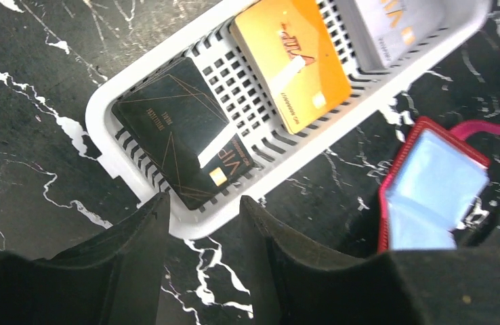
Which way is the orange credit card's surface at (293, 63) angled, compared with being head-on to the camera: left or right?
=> Right
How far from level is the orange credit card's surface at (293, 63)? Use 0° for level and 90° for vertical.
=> 1 degree
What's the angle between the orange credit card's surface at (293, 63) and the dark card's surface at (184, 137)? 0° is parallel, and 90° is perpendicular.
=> 4 degrees
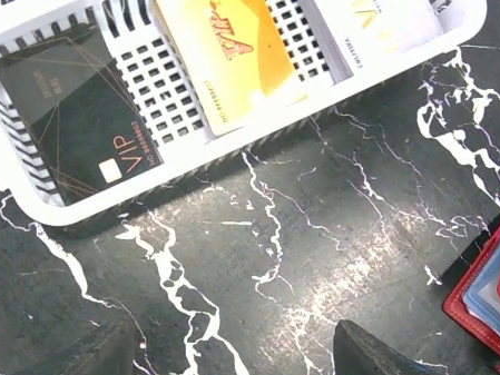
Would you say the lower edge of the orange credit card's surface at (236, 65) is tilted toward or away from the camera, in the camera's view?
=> Toward
